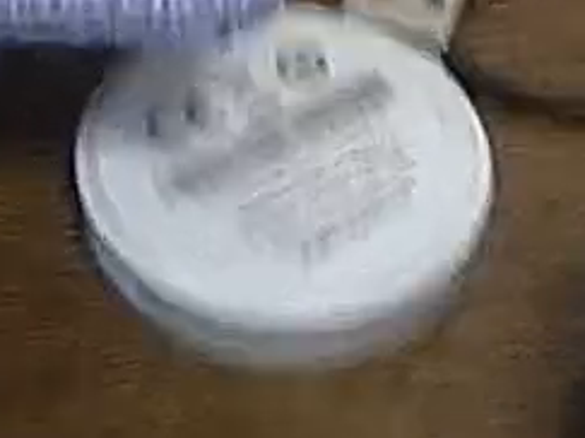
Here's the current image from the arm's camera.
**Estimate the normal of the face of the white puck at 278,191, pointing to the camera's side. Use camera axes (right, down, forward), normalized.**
x=0.06, y=-0.58, z=-0.81

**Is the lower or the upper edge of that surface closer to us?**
lower

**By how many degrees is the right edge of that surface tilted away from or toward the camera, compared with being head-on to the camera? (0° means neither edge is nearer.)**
away by 4 degrees

